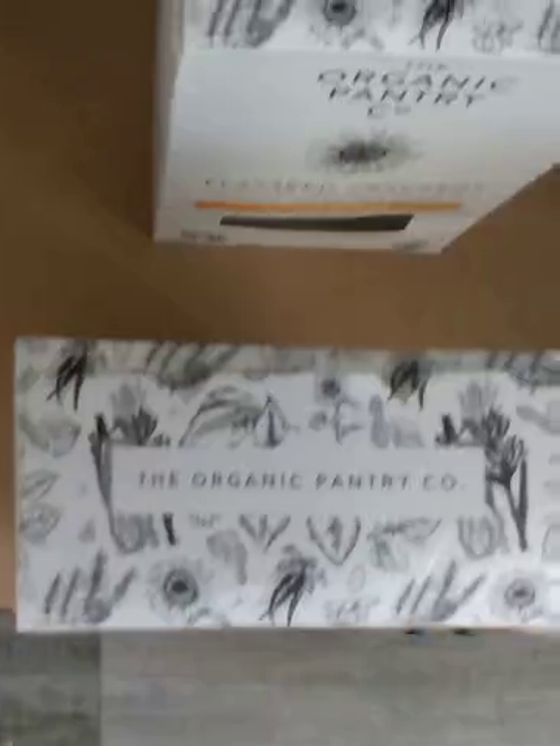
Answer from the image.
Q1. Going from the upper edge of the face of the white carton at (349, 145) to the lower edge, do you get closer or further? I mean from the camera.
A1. Further

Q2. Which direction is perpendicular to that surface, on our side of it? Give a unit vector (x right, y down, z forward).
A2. (0.00, 0.99, -0.15)

